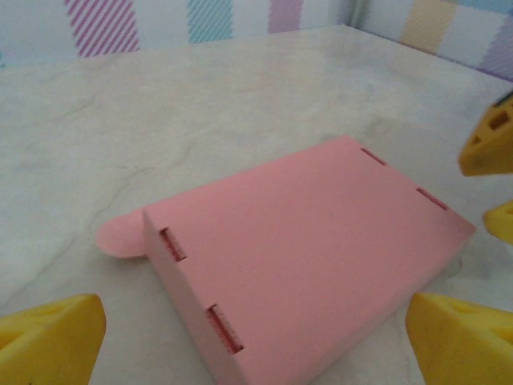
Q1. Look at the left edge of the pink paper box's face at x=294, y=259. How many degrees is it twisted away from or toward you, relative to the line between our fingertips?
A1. Toward me by 7 degrees.

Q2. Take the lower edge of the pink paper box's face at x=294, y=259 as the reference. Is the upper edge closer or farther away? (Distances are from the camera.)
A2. Farther away.

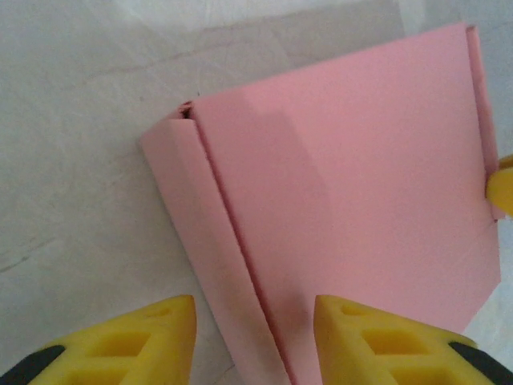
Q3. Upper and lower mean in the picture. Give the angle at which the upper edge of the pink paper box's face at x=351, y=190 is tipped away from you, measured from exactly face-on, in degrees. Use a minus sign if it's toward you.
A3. -7

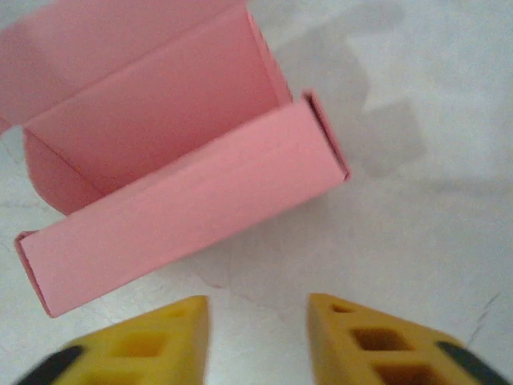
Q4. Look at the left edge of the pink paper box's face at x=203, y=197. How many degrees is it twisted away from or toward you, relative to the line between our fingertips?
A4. Away from me by 9 degrees.

